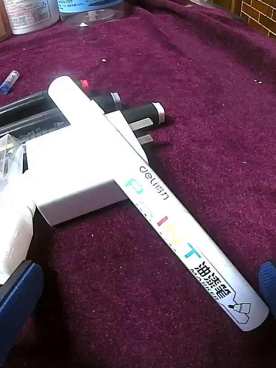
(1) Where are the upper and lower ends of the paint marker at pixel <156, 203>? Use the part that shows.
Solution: <53, 80> and <259, 325>
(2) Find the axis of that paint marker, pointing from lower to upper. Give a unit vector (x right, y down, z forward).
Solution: [-0.62, -0.75, 0.23]
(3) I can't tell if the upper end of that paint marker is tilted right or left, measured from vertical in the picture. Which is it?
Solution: Left.
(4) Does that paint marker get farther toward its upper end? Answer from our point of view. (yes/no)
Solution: Yes.
